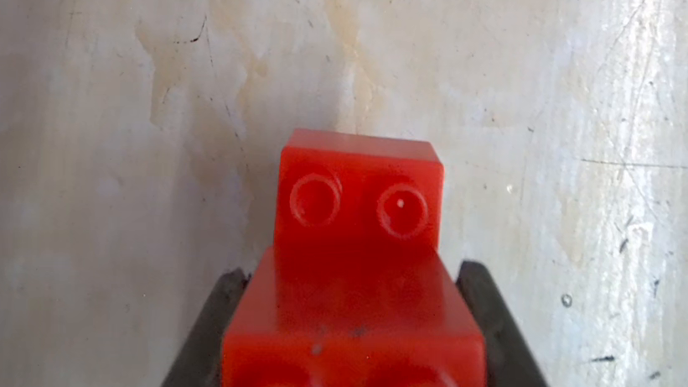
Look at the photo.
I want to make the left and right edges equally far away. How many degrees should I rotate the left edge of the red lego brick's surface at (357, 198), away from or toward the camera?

Turn it away from the camera by 4 deg

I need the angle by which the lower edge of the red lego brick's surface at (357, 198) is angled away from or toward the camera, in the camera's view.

Away by 6 deg

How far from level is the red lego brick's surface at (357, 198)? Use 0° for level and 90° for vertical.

8 deg

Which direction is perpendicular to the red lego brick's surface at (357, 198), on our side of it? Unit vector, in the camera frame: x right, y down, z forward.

(0.05, 0.09, -0.99)

